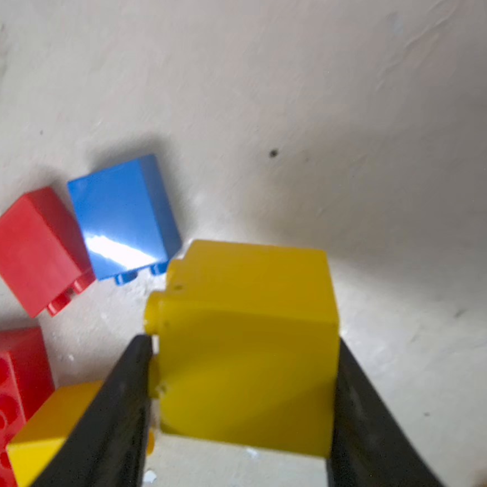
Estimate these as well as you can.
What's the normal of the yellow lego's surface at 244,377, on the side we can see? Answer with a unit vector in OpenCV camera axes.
[-0.14, 0.35, -0.93]
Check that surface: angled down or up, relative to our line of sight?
down
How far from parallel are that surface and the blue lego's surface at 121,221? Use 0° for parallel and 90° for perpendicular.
2 degrees
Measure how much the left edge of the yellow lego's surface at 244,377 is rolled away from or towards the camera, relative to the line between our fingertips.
away by 9 degrees
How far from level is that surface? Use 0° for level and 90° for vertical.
3 degrees
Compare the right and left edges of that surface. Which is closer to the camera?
right
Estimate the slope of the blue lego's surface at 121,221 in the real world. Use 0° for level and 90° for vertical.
1 degree
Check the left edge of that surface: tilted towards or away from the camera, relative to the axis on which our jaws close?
away
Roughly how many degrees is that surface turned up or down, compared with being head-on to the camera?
down by 18 degrees
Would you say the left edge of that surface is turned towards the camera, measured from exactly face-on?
no
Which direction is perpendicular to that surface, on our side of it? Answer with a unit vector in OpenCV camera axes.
[-0.17, 0.34, -0.93]
